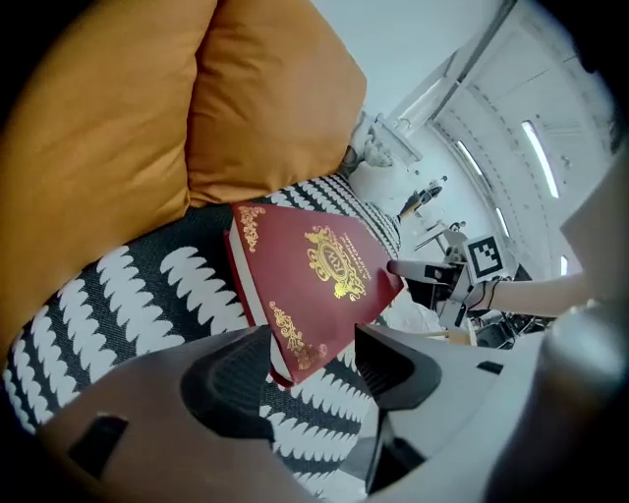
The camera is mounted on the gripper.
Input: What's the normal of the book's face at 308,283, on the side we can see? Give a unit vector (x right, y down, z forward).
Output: (0.54, -0.54, -0.65)
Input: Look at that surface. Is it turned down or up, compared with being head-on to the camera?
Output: Up
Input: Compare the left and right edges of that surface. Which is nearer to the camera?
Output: The left edge
